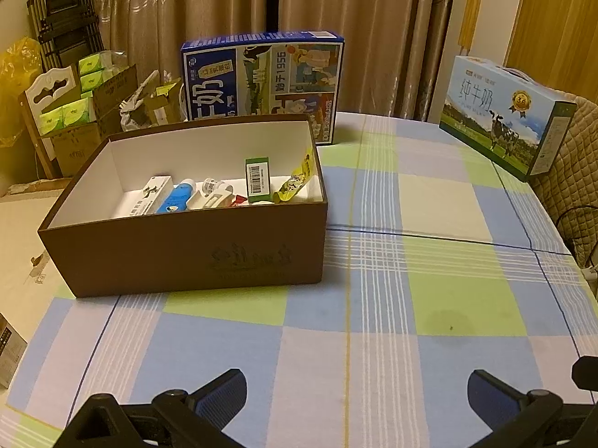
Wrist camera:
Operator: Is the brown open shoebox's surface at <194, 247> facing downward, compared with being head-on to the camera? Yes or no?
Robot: yes
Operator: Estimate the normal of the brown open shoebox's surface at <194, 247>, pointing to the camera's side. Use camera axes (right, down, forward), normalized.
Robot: [0.06, 0.63, -0.77]
